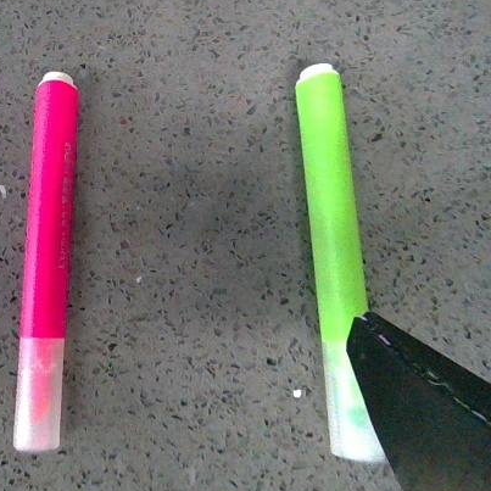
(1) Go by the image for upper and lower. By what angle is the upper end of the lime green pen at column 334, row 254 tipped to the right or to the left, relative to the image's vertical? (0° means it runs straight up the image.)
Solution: left by 4°
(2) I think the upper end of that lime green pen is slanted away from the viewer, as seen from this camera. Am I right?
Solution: yep
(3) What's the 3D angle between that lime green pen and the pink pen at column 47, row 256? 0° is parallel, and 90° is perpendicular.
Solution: 1°
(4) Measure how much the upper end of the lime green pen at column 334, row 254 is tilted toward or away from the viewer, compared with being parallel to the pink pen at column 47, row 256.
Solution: toward by 1°
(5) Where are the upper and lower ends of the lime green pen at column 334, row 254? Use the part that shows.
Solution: column 321, row 63 and column 346, row 458
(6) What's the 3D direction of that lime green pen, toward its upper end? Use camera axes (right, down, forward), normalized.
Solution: (-0.02, -0.99, 0.15)
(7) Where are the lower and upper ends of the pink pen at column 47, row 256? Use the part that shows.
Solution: column 34, row 451 and column 60, row 72
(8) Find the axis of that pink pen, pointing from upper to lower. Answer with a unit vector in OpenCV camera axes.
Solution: (0.01, 0.99, -0.16)
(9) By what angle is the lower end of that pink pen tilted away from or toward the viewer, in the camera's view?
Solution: toward by 8°
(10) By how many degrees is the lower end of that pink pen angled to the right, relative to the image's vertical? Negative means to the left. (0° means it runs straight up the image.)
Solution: -4
